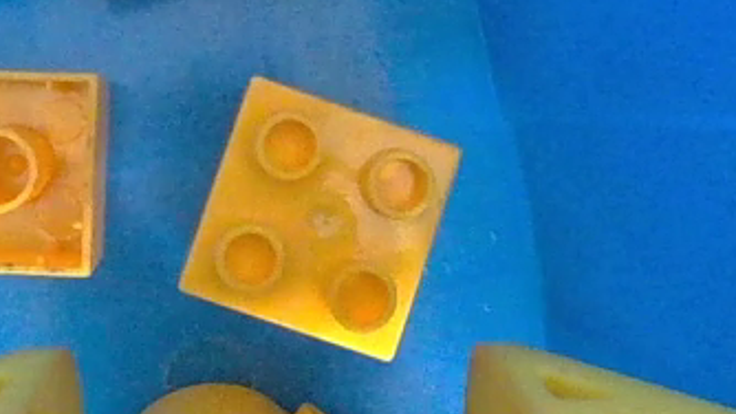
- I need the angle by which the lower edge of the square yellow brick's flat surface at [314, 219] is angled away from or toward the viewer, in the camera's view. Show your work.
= Normal (right, down, forward): [0.09, 0.08, -0.99]
Result: Away from the viewer by 5 degrees.
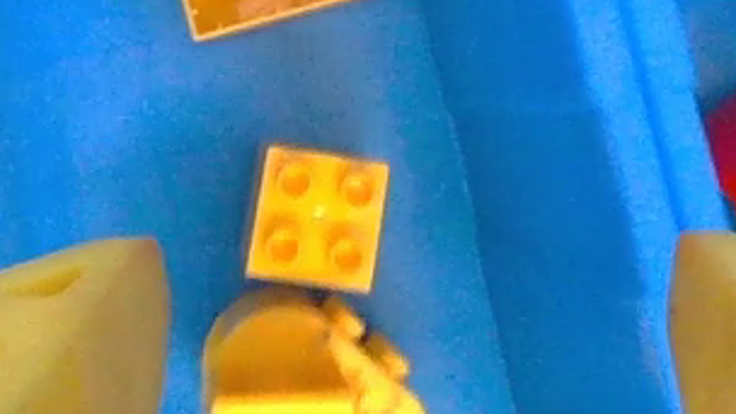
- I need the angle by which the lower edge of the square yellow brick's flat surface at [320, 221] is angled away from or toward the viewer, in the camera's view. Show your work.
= Normal (right, down, forward): [0.11, 0.00, -0.99]
Result: Away from the viewer by 1 degree.
